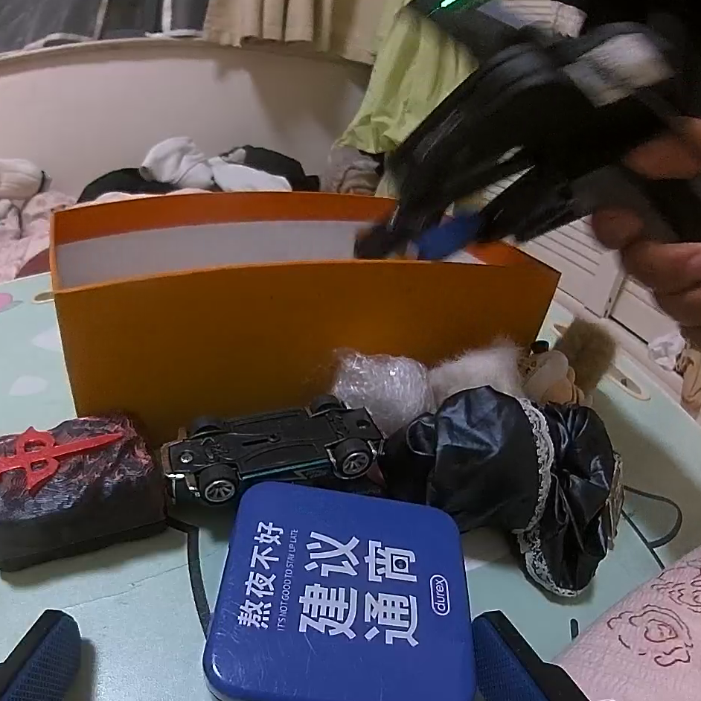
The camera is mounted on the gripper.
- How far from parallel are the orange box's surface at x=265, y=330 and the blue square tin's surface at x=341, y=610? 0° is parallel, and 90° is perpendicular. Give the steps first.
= Normal (right, down, forward): (0.50, 0.46, -0.73)
Other normal: (0.18, -0.84, -0.50)
Result: 86 degrees.
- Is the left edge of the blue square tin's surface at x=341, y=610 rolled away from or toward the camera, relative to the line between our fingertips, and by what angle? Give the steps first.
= Normal (right, down, forward): (0.18, -0.84, -0.50)
Line between the fingertips: (0.98, 0.03, 0.17)
Result: Toward by 4 degrees.
